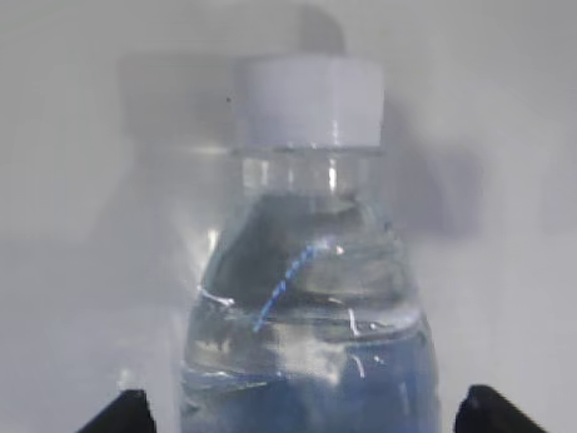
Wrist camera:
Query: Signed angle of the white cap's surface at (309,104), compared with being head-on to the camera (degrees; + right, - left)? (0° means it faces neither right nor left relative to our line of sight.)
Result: 0
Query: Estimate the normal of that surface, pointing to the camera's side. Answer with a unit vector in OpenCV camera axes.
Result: x=-0.03, y=0.13, z=-0.99
